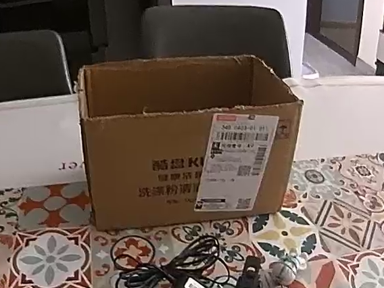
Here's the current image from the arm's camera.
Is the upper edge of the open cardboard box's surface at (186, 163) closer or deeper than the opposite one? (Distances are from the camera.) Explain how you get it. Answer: Normal (right, down, forward): x=0.23, y=0.53, z=-0.82
Result: Closer
